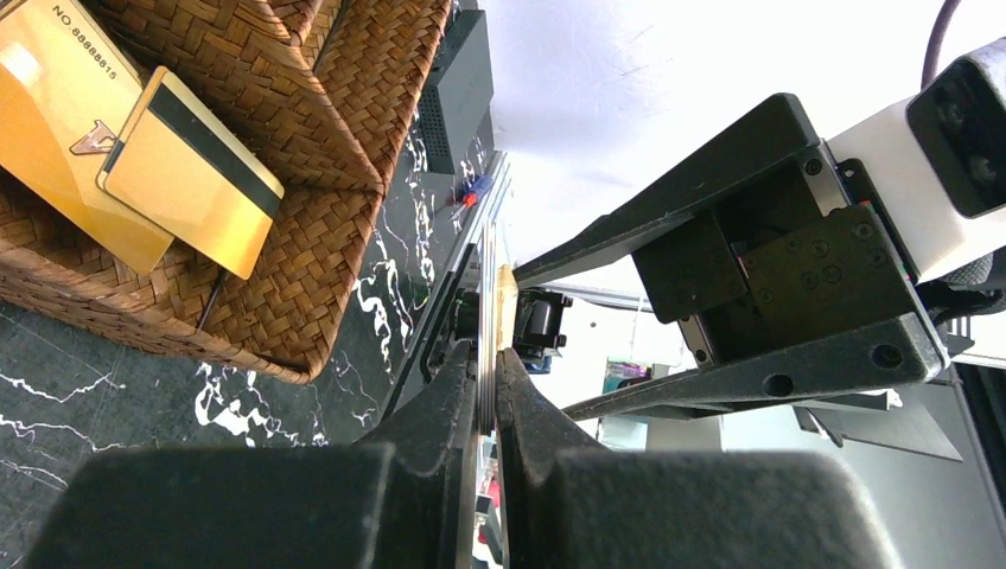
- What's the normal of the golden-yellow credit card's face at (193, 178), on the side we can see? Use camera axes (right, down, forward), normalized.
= x=0.96, y=0.14, z=-0.23
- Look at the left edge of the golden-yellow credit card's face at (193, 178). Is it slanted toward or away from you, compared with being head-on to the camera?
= toward
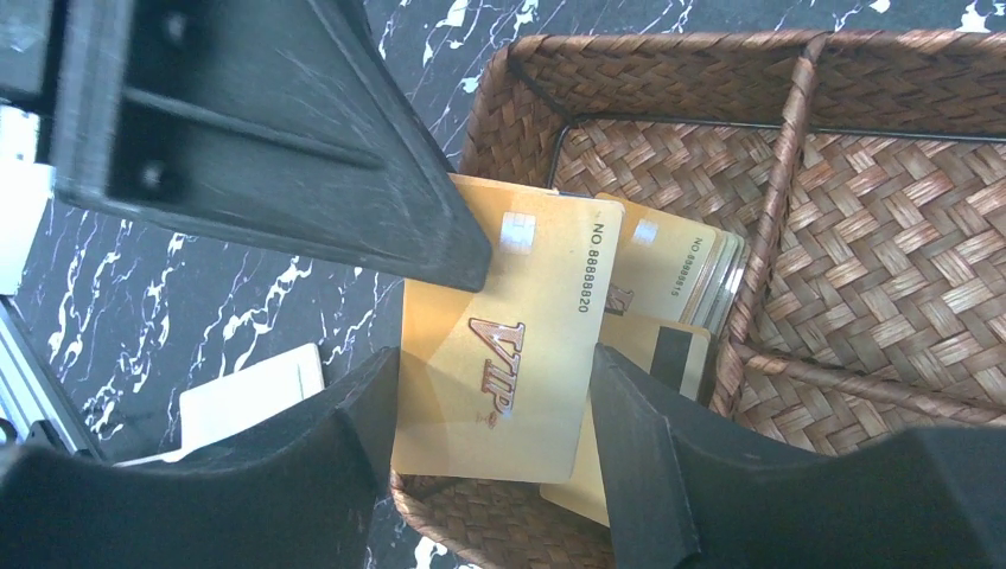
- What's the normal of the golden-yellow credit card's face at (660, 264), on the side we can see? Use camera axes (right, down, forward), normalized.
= x=-0.47, y=-0.12, z=-0.87
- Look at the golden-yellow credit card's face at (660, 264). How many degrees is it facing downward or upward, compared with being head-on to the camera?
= 9 degrees up
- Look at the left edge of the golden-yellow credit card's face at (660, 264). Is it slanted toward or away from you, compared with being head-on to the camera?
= away
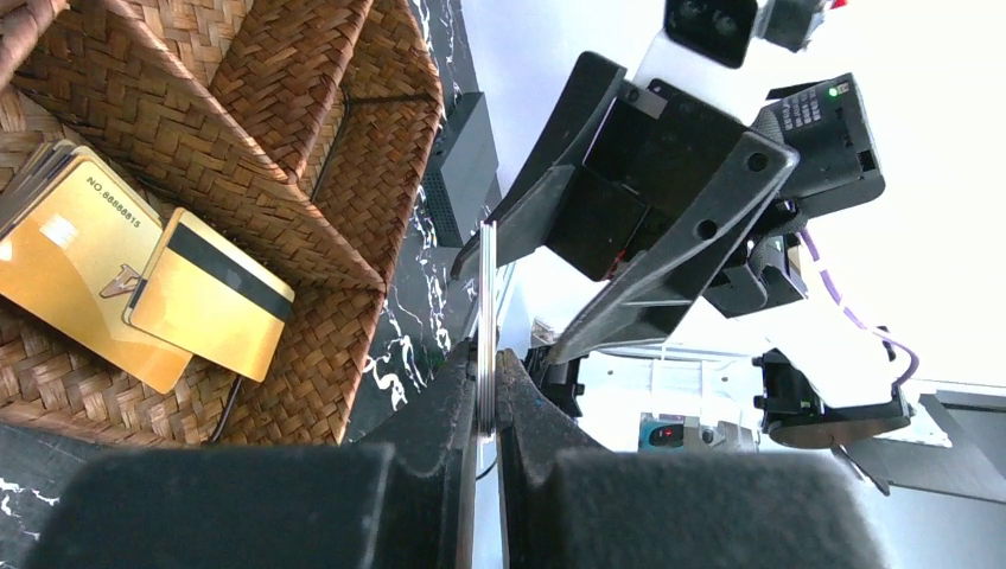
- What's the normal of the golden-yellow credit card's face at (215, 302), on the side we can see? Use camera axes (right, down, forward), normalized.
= x=0.96, y=0.05, z=-0.29
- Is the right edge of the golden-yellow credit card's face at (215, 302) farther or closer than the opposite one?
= farther
